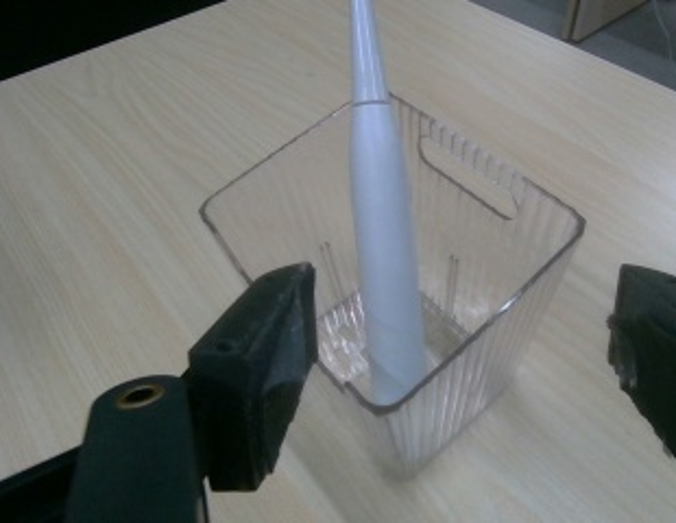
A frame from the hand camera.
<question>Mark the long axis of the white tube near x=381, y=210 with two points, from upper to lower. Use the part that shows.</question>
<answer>x=360, y=0 and x=401, y=402</answer>
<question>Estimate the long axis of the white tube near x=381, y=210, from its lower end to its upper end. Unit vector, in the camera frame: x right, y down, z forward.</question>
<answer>[-0.11, -0.99, -0.04]</answer>
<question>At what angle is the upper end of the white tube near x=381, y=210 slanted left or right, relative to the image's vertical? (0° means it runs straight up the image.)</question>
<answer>6 degrees left</answer>
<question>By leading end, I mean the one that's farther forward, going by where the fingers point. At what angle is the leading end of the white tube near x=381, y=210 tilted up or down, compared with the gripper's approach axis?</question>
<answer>75 degrees up</answer>
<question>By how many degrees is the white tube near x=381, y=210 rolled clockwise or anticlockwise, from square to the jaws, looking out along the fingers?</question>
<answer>6 degrees anticlockwise</answer>
